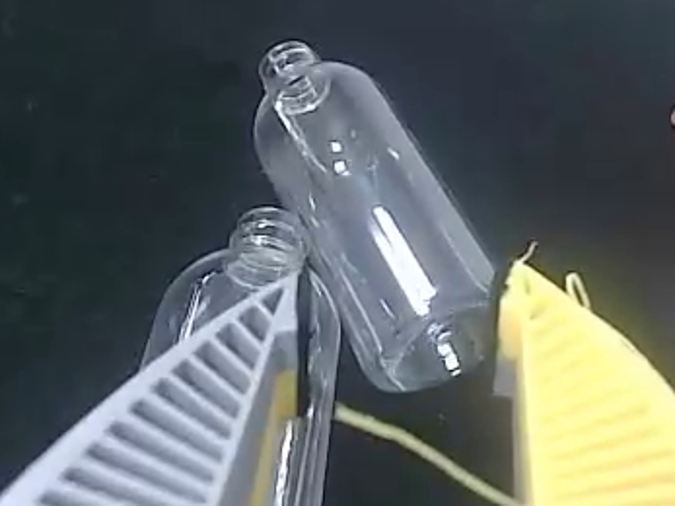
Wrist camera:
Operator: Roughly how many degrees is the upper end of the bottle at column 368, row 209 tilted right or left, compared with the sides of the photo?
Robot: 29° left
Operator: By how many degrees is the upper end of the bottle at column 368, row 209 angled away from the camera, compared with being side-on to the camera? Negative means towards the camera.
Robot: 31
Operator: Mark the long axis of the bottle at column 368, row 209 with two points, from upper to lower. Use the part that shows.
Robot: column 279, row 45 and column 458, row 374
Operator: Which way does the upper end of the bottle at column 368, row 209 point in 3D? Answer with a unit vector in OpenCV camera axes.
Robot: [-0.40, -0.79, 0.47]
